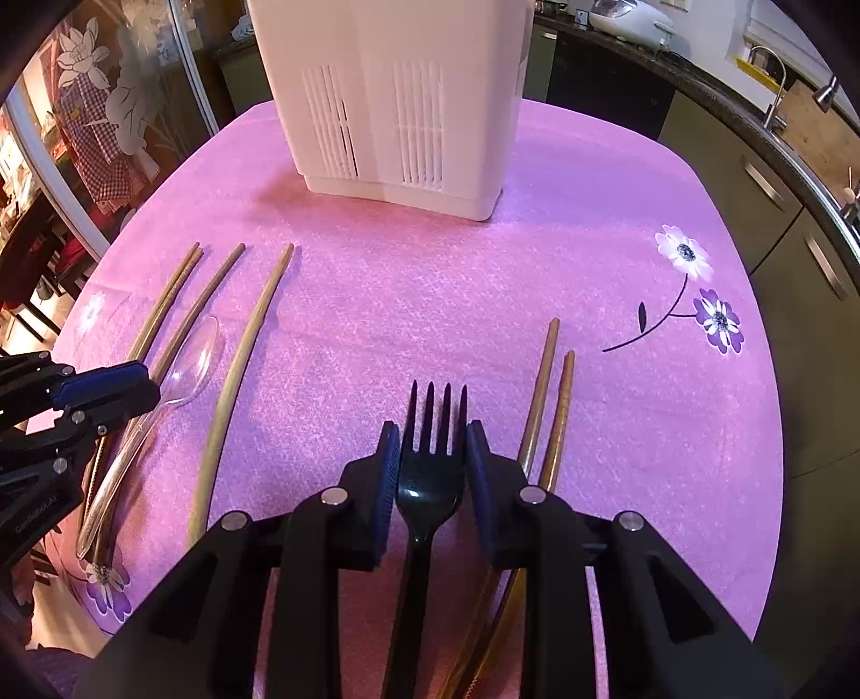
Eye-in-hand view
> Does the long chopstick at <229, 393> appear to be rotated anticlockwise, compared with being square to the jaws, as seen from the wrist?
no
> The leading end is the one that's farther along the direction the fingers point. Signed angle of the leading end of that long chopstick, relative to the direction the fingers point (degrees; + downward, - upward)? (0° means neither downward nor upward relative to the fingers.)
-49
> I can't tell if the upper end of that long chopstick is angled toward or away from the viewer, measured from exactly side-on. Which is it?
away
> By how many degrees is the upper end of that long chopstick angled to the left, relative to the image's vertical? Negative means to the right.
-18
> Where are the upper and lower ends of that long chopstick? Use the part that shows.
<292, 243> and <195, 549>
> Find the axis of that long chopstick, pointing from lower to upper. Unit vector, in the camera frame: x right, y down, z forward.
[0.14, -0.88, 0.45]
